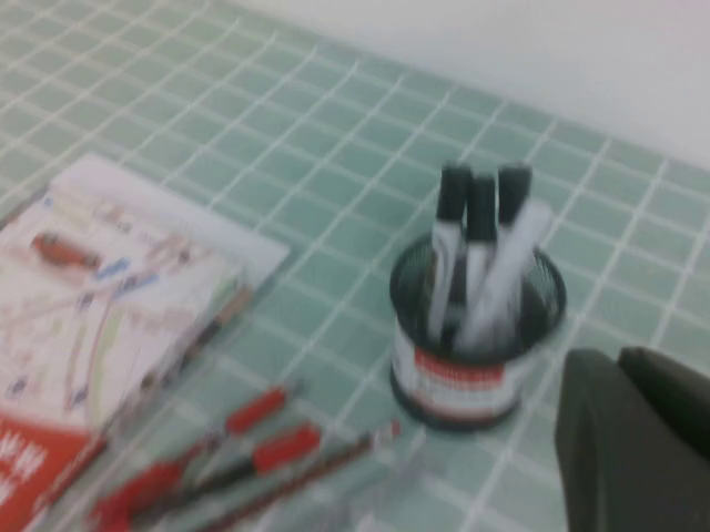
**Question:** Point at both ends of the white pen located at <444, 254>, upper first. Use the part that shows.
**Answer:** <455, 165> and <434, 341>

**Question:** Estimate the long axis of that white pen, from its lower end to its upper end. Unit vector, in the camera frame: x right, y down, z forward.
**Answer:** [0.12, -0.99, 0.01]

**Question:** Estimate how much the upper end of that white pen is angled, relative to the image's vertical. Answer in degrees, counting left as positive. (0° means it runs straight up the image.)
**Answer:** -7

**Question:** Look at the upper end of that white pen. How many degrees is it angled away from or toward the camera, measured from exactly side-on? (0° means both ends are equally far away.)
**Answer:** Away from the camera by 2°.

